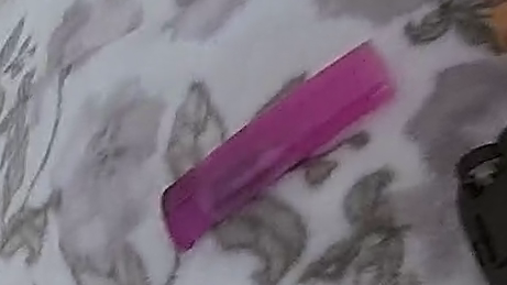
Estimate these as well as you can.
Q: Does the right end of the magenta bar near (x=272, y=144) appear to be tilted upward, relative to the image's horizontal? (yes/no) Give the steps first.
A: Ends: right (x=385, y=62); left (x=165, y=234)
Result: yes
